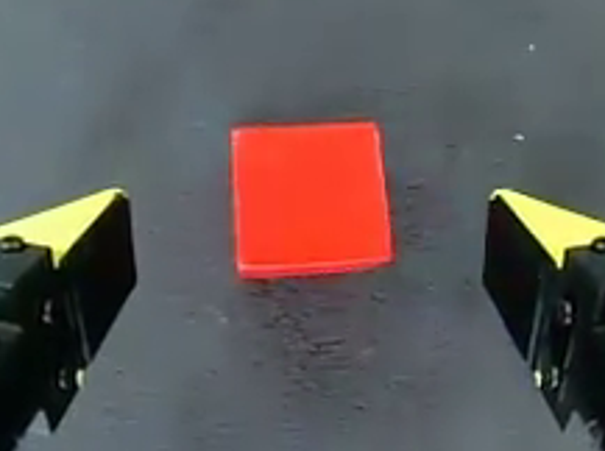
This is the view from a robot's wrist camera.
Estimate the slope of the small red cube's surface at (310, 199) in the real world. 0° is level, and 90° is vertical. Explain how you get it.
Normal (right, down, forward): (0.11, -0.10, -0.99)
Up: (0.11, -0.12, -0.99)
Result: 1 degree
